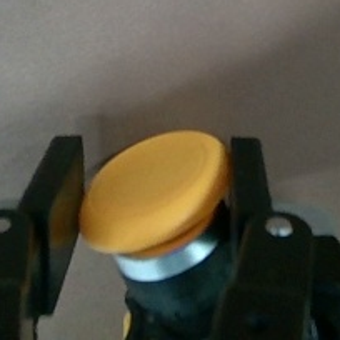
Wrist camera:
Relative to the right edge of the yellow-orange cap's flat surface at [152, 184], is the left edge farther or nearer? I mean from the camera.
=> Farther.
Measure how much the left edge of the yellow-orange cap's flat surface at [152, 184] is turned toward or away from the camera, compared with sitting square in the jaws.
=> Away by 22 degrees.
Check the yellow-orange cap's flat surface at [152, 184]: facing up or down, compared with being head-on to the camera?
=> Up.
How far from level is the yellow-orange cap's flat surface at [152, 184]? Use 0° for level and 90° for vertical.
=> 82 degrees.
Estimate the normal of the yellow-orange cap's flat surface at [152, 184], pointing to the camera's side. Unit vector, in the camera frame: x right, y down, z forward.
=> [-0.41, -0.75, -0.53]
